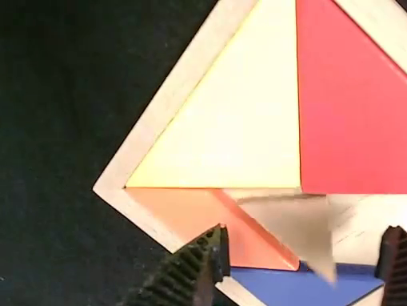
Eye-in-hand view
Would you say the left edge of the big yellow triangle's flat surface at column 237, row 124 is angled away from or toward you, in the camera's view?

away

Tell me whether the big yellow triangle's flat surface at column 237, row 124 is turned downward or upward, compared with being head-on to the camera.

down

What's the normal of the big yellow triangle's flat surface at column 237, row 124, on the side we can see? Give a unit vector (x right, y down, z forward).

(-0.26, 0.35, -0.90)

